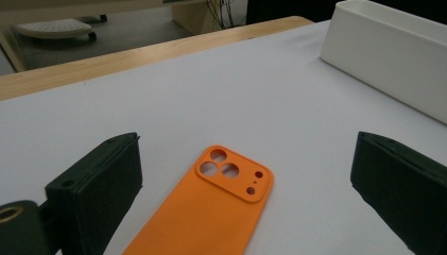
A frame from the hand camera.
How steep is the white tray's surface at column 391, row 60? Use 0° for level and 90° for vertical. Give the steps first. Normal (right, down, forward): (-0.77, 0.42, -0.48)
Up: (0.12, -0.71, -0.70)
Result: 87 degrees
